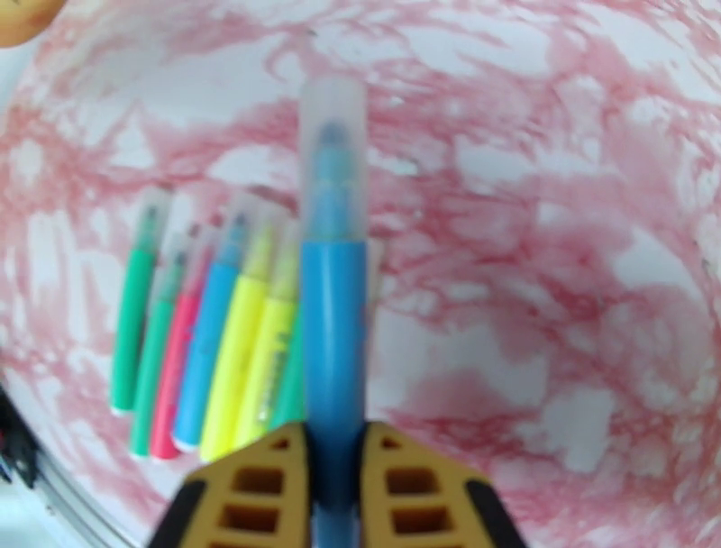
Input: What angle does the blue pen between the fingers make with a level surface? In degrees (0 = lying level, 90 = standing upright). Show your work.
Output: Ends: upper (333, 76); lower (337, 547)
Axis, lower to upper (right, down, forward): x=0.00, y=-1.00, z=-0.06
Up: x=-0.18, y=-0.12, z=-0.98
Result: 10 deg
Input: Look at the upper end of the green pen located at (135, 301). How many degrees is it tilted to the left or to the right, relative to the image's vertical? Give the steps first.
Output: Ends: upper (161, 188); lower (121, 415)
Result: 10 deg to the right
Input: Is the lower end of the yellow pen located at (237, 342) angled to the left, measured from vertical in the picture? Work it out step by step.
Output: Ends: lower (212, 462); upper (270, 220)
Result: yes
